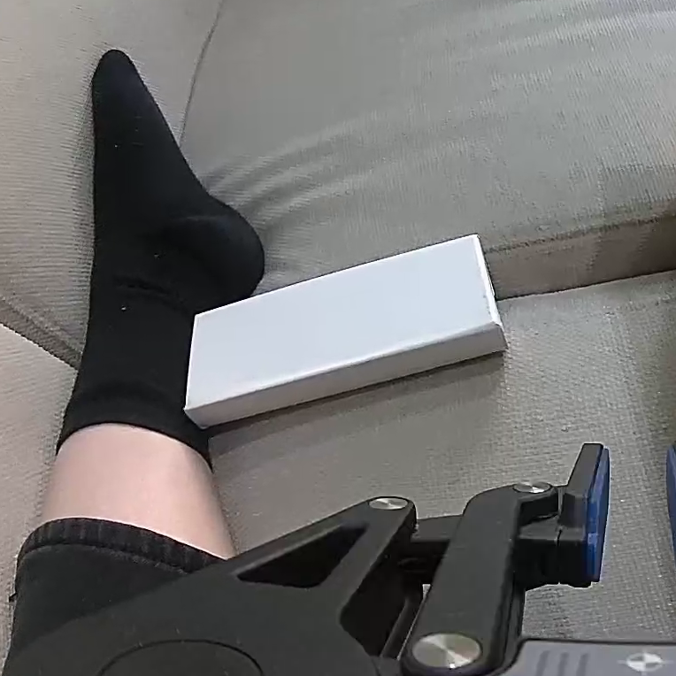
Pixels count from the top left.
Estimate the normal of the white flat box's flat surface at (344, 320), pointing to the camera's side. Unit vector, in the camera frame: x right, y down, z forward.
[-0.34, -0.52, -0.78]
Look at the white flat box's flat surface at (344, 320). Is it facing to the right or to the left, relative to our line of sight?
Left.
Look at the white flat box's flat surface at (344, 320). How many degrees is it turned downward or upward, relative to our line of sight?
35 degrees up.
